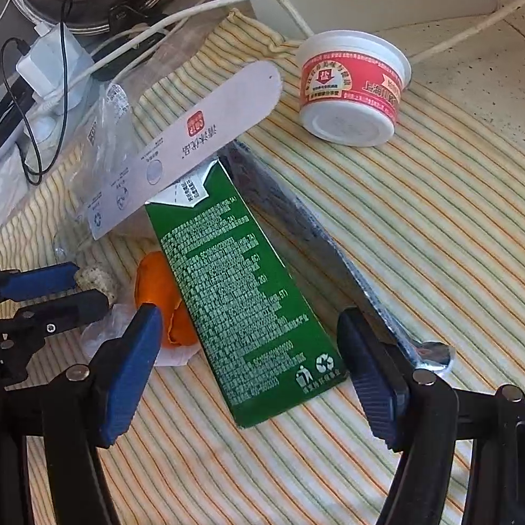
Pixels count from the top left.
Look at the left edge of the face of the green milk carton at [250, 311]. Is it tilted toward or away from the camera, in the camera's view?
Away from the camera.
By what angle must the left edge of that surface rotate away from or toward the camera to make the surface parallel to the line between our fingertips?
Turn it 13 degrees toward the camera.
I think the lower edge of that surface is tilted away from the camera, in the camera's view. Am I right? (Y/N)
N
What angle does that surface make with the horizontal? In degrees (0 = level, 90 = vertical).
4 degrees.
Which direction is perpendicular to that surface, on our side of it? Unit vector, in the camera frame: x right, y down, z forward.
x=-0.19, y=-0.36, z=-0.92
